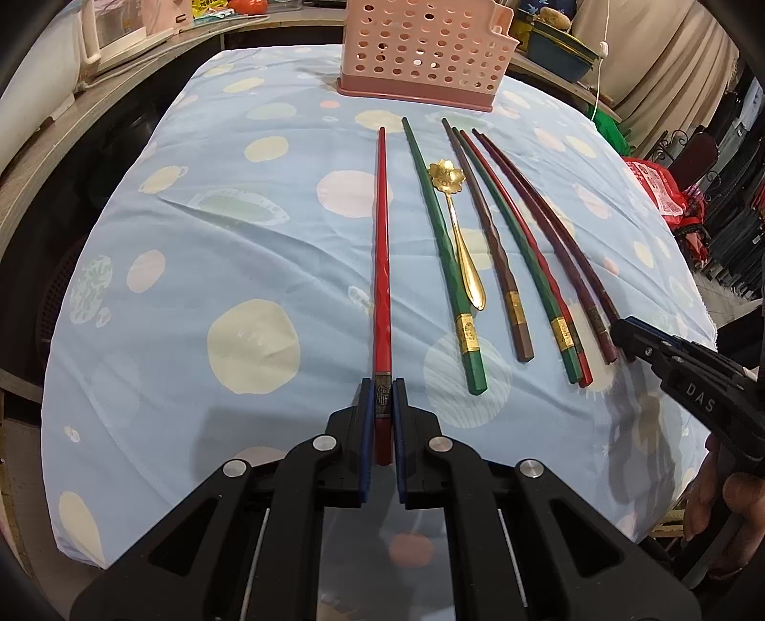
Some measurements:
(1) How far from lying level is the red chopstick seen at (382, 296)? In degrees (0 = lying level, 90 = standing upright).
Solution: 1°
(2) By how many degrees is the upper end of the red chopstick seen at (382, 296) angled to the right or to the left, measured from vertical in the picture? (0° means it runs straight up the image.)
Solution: 0°
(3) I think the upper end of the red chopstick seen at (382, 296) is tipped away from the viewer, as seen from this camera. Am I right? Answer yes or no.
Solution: Yes
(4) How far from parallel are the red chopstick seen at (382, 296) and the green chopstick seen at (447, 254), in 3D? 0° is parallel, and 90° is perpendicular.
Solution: 6°
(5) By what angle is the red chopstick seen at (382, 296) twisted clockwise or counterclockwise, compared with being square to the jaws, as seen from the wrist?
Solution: 0°
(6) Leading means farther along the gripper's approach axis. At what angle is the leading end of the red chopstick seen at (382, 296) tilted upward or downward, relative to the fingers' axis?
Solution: 48° up
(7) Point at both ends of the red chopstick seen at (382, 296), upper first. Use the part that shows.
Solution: (381, 127) and (382, 465)
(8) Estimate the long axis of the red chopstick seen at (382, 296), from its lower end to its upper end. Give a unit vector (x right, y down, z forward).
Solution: (0.00, -0.89, 0.45)
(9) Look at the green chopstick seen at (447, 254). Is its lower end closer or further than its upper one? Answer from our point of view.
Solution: Closer
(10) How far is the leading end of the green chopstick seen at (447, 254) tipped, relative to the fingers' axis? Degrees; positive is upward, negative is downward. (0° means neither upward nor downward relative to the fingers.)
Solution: 49
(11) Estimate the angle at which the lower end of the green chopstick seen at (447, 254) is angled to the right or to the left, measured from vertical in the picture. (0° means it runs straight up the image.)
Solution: 15° right
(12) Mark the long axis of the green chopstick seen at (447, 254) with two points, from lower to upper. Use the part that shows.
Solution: (478, 394) and (403, 118)
